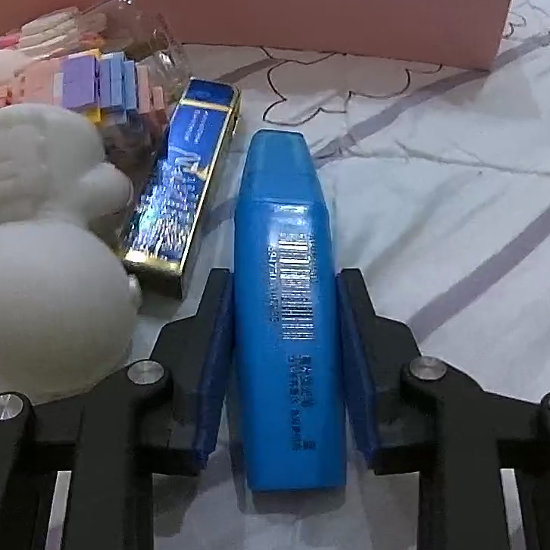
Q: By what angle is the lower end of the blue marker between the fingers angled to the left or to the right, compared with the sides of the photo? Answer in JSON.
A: {"direction": "right", "degrees": 3}
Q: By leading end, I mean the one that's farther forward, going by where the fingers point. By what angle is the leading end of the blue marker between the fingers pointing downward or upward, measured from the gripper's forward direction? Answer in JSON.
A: {"direction": "up", "degrees": 39}
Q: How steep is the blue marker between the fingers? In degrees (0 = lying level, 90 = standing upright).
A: 7°
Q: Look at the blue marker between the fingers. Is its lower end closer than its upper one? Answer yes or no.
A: yes
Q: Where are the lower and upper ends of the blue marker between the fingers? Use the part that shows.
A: 297,497 and 276,128
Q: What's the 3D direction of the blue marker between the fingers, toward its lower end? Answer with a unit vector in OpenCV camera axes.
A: x=0.04, y=0.92, z=-0.39
